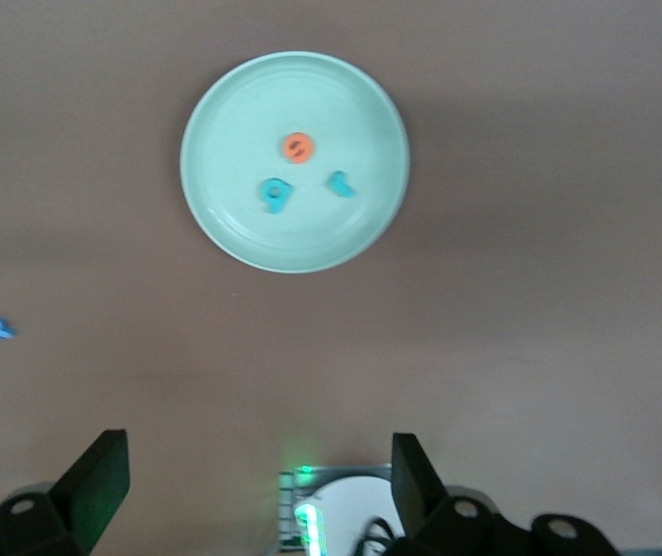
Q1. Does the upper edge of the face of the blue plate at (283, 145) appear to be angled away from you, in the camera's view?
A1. no

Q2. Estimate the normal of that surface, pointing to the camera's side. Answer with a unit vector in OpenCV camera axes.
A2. (0.14, 0.50, -0.85)

